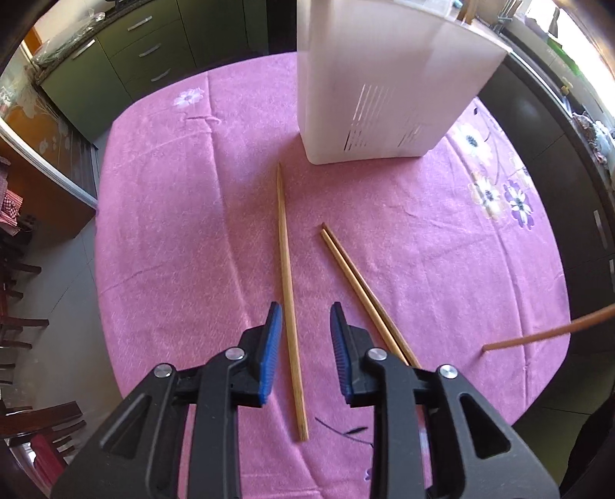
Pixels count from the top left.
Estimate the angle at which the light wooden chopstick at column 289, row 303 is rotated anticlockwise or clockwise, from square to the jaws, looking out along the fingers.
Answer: anticlockwise by 6 degrees
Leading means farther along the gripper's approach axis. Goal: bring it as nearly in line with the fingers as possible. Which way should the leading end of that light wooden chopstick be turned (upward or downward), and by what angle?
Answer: turn it downward by 61 degrees
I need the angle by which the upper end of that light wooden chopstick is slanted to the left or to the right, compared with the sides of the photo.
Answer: to the left by 5 degrees
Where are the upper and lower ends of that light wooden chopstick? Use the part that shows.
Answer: column 278, row 163 and column 304, row 441
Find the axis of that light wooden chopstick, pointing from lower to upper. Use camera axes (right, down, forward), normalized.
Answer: [-0.10, -0.96, 0.25]
